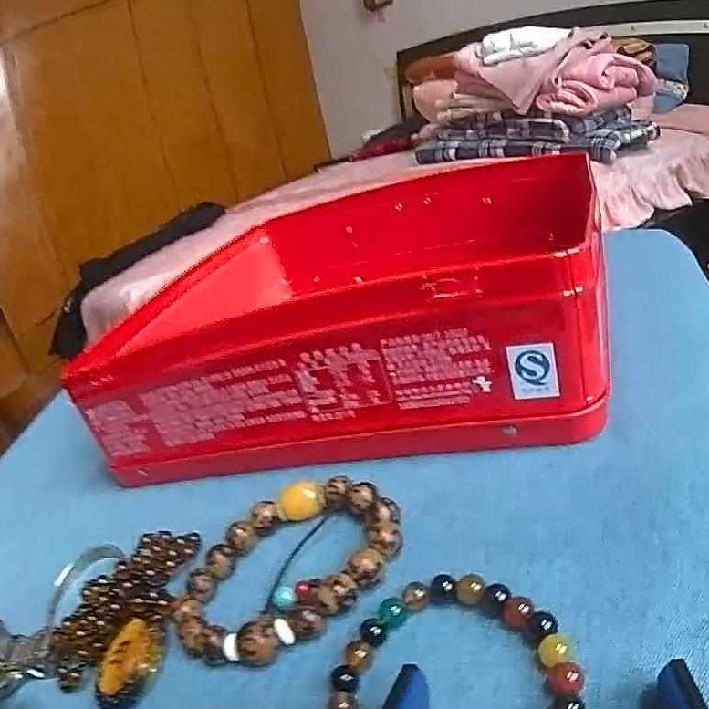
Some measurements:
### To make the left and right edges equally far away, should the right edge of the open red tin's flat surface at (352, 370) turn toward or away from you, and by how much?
Turn it away from me by 22°.

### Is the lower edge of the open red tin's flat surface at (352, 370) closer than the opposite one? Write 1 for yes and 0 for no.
0

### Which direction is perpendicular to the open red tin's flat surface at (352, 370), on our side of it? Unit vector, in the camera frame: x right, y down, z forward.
(-0.33, 0.46, -0.82)

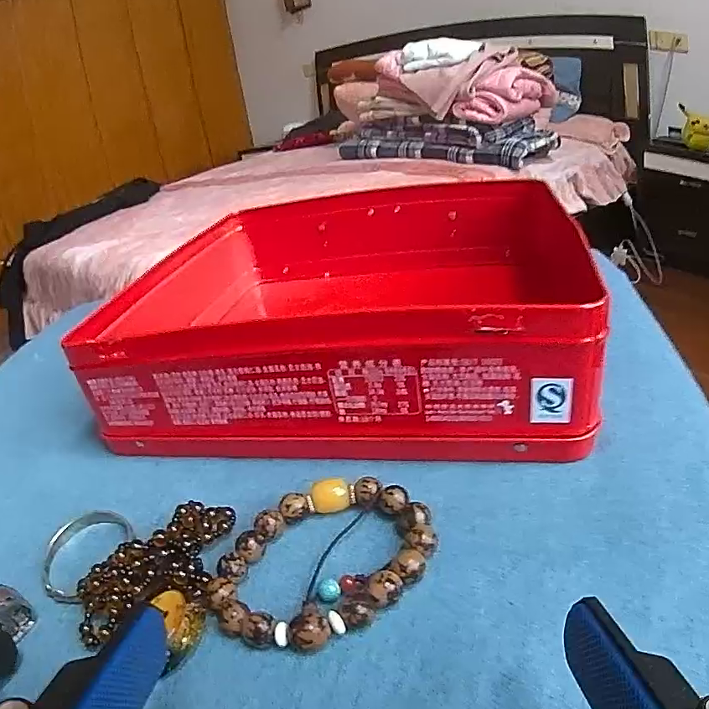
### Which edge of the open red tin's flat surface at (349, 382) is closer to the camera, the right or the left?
Right.

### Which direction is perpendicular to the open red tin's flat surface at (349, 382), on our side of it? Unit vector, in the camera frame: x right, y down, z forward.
(-0.22, 0.49, -0.84)

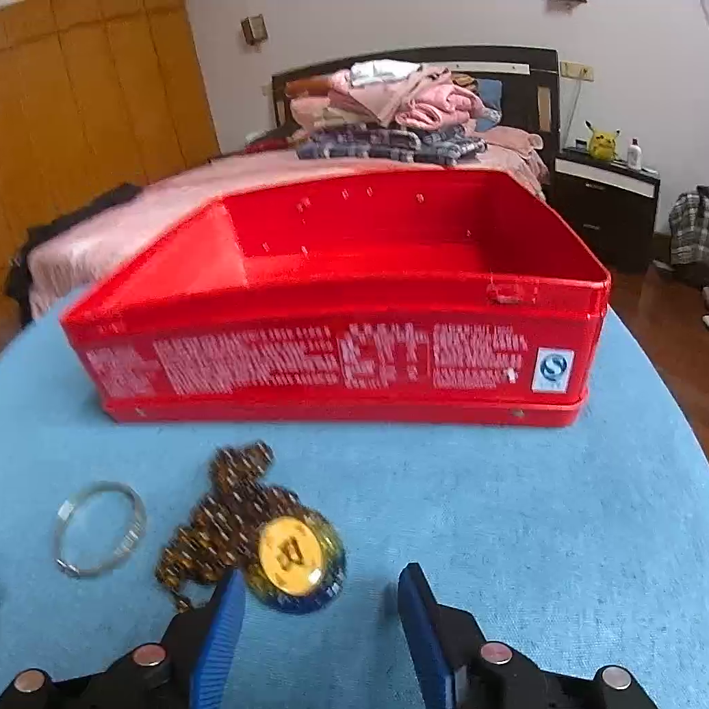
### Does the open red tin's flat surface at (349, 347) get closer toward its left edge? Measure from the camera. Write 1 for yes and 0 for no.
0

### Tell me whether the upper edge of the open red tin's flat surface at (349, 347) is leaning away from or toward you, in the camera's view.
Toward.

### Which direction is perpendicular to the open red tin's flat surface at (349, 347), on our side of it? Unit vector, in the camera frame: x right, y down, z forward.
(-0.13, 0.55, -0.83)

